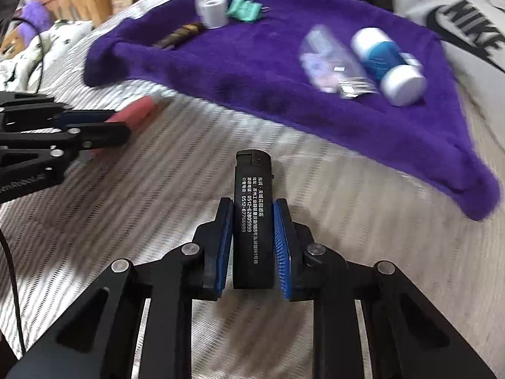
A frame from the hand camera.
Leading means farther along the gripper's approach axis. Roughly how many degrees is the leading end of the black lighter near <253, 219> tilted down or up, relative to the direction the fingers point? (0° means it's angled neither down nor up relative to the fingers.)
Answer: Up by 38°
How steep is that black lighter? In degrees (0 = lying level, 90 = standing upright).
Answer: 3°
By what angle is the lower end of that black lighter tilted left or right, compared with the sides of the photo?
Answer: Right by 1°
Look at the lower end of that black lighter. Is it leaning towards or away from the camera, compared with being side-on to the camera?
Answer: Towards
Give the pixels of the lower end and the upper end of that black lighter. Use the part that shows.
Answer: <254, 289> and <252, 149>
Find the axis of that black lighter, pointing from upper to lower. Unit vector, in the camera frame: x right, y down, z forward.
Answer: [0.01, 0.90, -0.44]
